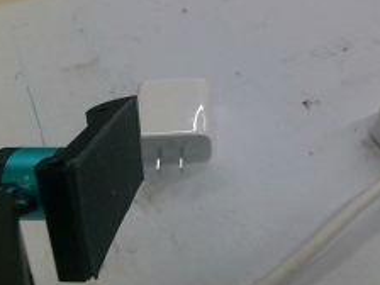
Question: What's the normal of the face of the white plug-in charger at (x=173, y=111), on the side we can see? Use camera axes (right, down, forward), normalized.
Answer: x=-0.08, y=-0.61, z=-0.79

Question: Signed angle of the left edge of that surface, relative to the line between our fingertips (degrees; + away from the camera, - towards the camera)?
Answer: -1

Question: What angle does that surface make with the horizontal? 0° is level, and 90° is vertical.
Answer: 1 degree

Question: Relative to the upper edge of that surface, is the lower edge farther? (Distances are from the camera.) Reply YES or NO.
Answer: NO

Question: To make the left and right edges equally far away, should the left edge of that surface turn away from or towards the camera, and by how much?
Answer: turn it towards the camera by 9 degrees

